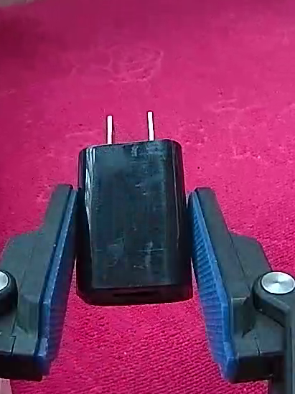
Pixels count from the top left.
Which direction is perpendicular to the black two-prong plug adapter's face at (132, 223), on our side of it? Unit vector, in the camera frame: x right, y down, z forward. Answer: x=-0.11, y=-0.36, z=-0.93
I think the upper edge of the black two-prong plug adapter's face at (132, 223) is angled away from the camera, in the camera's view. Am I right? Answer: Yes.
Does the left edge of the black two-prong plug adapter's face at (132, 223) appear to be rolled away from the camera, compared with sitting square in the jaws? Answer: Yes.
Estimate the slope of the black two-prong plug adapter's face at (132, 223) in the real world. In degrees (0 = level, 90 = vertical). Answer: 18°.
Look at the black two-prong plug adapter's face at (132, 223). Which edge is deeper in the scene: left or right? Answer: Left.
